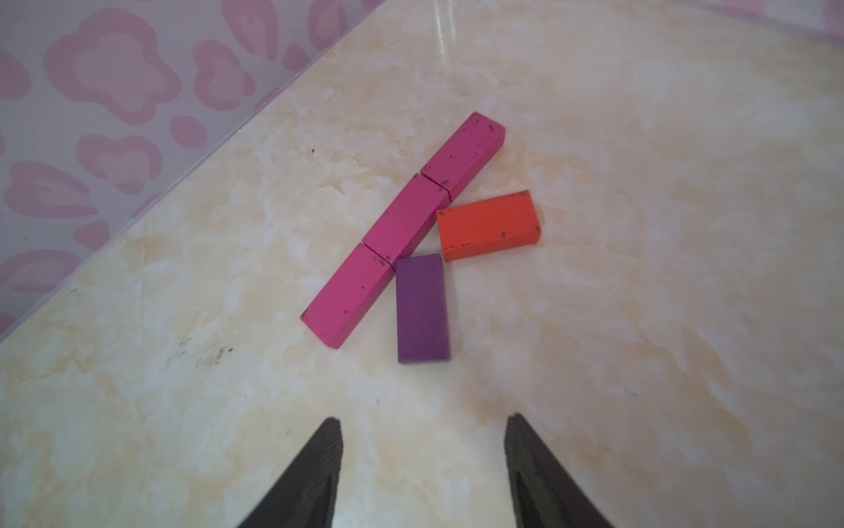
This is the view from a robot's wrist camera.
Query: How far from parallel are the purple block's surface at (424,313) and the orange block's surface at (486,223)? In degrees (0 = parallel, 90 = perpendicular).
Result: 3 degrees
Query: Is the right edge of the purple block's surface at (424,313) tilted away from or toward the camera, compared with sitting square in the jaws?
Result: toward the camera
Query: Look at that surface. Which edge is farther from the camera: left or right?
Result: the left edge
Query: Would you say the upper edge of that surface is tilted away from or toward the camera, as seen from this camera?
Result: away from the camera
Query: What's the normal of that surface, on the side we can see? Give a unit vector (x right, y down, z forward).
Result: [-0.19, -0.39, -0.90]
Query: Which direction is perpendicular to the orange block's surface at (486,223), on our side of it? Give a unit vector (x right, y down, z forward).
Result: [-0.20, -0.34, -0.92]
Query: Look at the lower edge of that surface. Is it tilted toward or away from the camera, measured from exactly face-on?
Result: toward the camera
